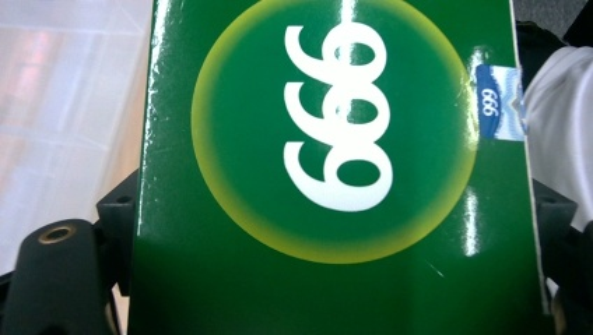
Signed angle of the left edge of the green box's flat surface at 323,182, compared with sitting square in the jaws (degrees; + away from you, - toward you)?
-1
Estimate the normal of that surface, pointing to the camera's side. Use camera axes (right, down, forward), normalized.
(0.02, -0.14, -0.99)
